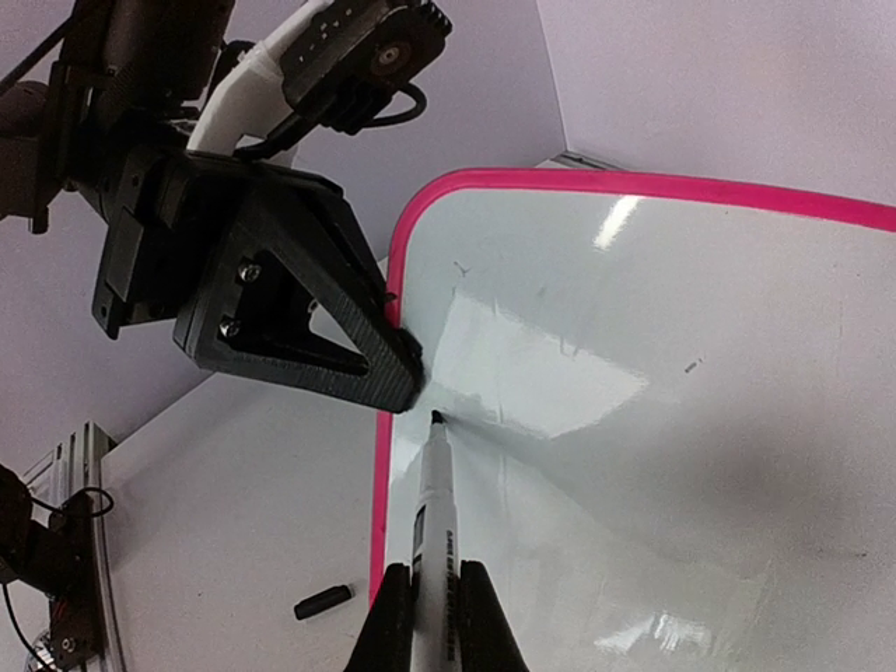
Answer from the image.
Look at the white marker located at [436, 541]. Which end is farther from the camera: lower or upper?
Upper
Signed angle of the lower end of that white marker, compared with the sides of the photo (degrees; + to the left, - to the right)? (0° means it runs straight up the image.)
1
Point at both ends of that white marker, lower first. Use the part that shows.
[433, 671] and [438, 412]
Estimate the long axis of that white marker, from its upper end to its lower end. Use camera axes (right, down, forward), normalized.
[0.01, 0.41, -0.91]
